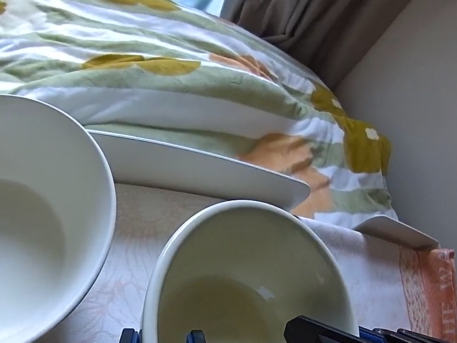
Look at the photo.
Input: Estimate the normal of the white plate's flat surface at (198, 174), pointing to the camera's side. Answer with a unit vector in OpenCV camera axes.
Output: (0.28, 0.63, -0.73)
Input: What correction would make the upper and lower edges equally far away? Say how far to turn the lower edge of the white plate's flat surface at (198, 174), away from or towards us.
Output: Turn it towards us by 40°.
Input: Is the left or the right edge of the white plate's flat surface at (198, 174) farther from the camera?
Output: The right edge.
